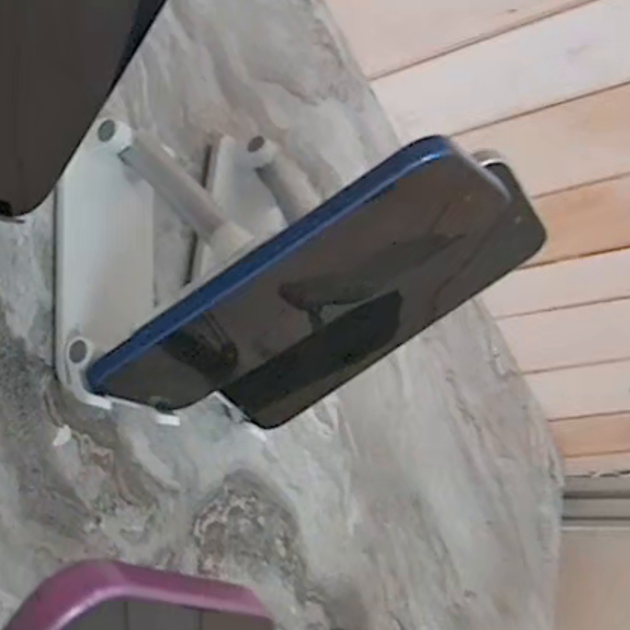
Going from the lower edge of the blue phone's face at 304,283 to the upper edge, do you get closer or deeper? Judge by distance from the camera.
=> Closer
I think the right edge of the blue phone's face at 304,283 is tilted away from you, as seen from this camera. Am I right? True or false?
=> True
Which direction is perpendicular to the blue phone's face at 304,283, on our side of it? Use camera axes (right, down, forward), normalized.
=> (0.40, 0.83, -0.38)
